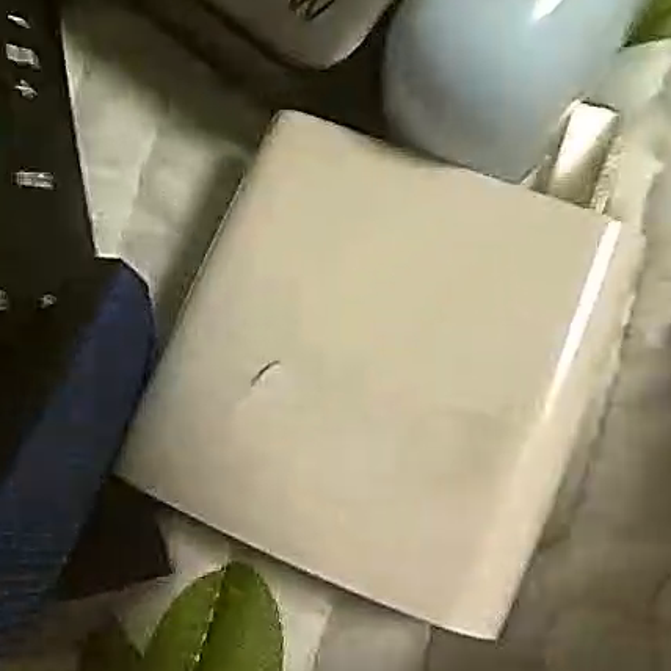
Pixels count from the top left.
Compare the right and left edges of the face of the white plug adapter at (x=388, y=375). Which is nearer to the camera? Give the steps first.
Normal (right, down, forward): [-0.25, -0.08, -0.97]
Result: The right edge.
